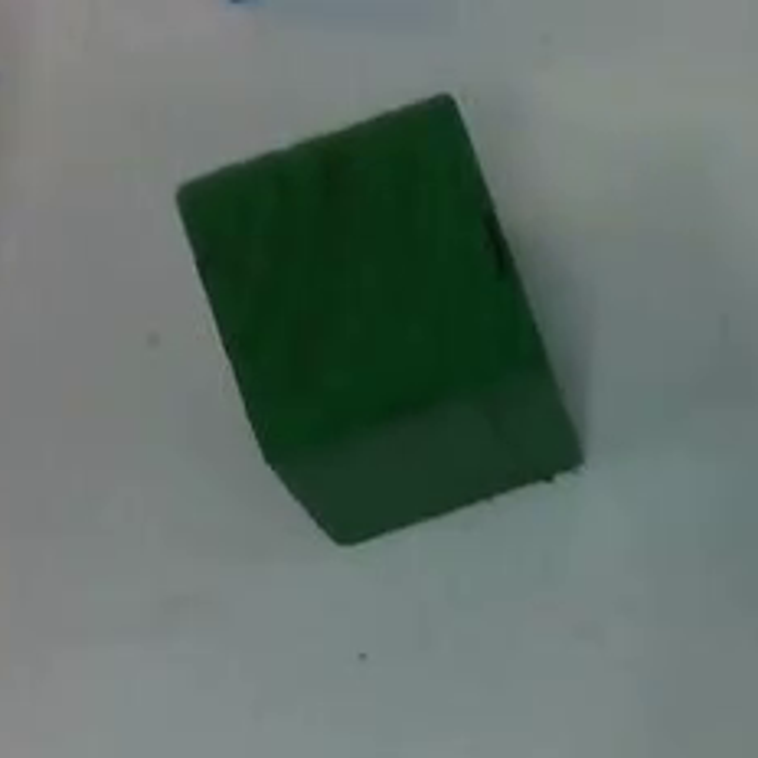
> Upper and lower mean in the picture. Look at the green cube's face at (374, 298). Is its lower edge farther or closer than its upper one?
Closer
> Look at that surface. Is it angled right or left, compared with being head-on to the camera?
Left
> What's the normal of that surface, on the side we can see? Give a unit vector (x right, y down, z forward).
x=-0.20, y=-0.37, z=-0.91
